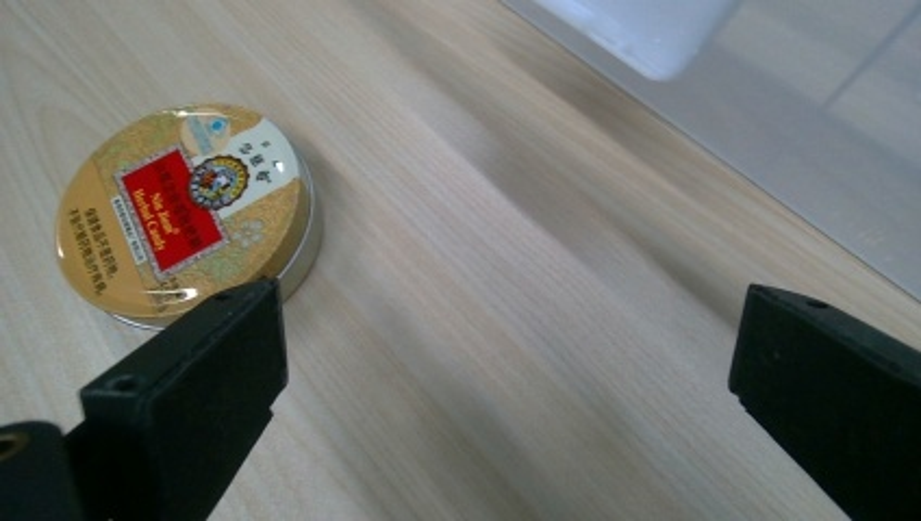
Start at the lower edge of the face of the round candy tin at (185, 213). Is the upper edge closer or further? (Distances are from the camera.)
further
